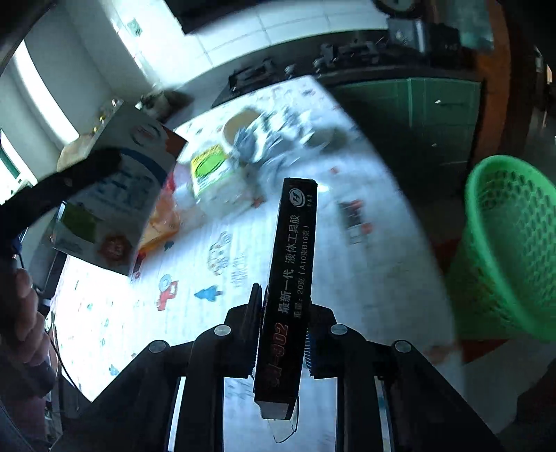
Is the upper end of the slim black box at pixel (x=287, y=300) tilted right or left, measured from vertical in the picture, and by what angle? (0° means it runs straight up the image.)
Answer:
right by 7 deg
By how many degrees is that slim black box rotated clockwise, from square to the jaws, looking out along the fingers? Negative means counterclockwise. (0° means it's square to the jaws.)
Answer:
10
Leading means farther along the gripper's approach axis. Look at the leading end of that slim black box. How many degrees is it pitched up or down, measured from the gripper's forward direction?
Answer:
up by 48 deg
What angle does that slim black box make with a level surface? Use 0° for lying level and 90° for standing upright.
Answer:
5 deg
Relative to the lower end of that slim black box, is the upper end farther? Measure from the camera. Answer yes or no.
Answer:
yes
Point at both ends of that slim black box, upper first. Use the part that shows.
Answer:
(x=300, y=178) and (x=271, y=419)
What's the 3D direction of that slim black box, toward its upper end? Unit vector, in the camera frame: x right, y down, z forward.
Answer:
[0.12, -0.86, 0.50]
